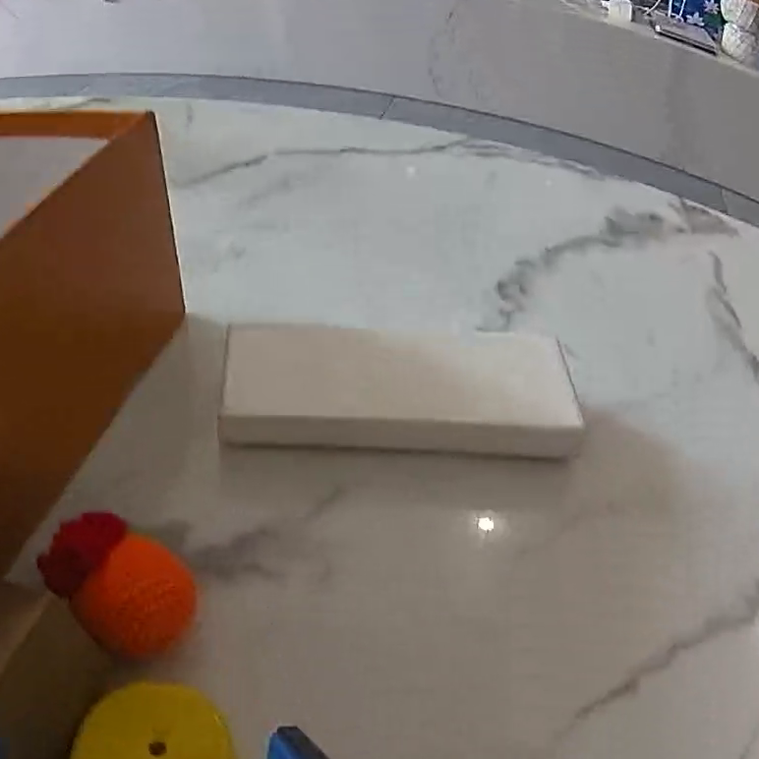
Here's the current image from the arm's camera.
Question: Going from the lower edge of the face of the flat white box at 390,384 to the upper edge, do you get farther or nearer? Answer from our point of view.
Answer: farther

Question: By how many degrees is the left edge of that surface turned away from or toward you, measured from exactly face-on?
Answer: toward by 7°

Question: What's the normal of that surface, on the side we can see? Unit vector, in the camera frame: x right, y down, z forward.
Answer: x=0.07, y=-0.75, z=-0.66

